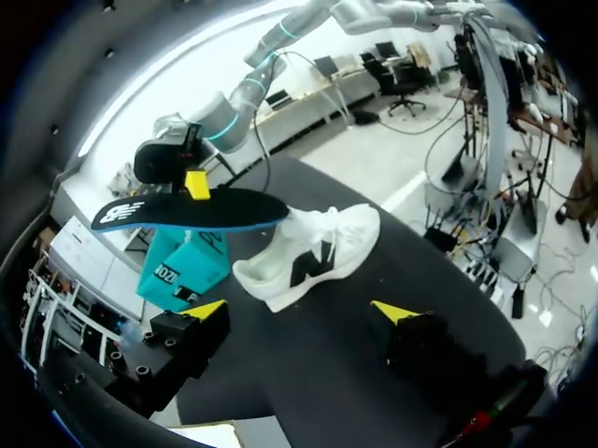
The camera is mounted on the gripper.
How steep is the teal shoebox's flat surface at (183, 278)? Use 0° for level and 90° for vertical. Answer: 89 deg
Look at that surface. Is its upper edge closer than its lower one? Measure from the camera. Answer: Yes
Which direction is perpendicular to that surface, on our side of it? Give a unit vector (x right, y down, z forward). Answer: x=0.39, y=0.50, z=-0.77
